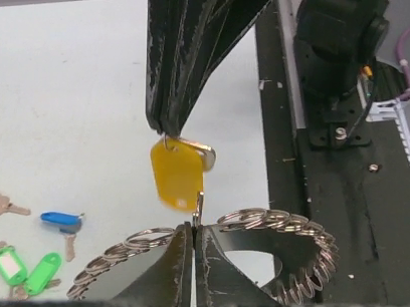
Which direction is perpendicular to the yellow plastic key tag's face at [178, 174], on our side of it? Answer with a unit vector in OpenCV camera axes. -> [-0.11, 0.68, -0.72]
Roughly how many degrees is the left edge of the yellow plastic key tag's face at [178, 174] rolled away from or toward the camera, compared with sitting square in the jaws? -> away by 7°
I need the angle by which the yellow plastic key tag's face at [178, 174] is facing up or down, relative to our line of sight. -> down by 47°
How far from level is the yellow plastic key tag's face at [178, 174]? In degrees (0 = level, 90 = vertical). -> 79°
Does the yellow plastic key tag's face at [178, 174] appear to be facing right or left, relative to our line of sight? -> left
